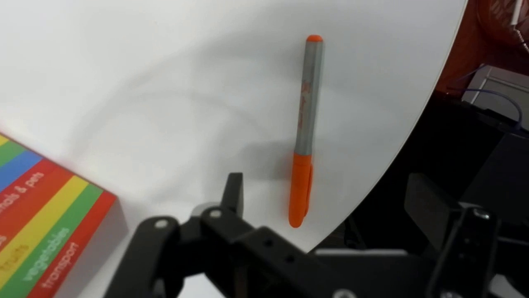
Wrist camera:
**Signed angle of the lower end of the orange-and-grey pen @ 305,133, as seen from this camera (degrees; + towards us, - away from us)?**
-21

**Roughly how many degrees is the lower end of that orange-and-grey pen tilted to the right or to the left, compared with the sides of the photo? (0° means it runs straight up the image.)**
to the left by 5°

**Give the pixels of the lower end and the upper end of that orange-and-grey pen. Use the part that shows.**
296,227 and 314,34

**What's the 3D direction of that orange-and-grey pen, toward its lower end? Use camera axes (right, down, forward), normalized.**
(-0.04, 0.92, 0.38)

